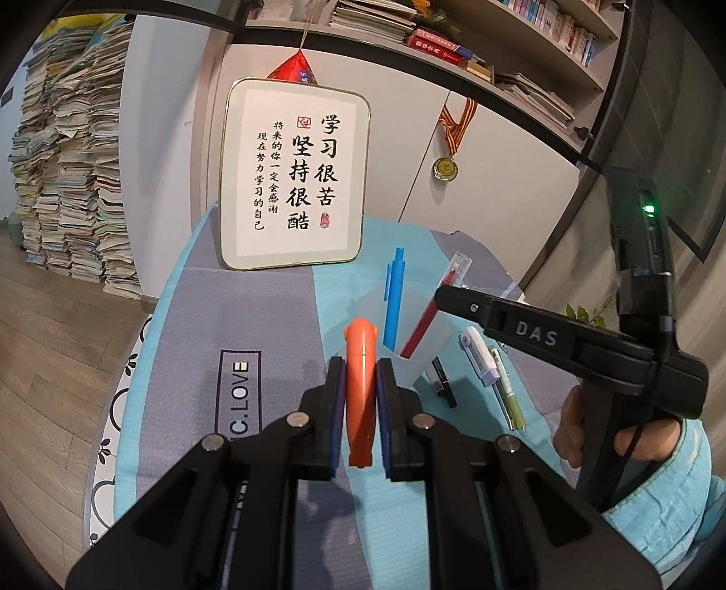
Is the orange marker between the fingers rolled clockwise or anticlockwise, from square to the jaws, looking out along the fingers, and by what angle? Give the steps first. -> Ends: upper <361, 317>; lower <361, 467>
Axis, lower to upper (right, down, forward): x=0.00, y=-0.88, z=0.47
Fingers: x=-0.01, y=-0.26, z=0.97
Result: 0°
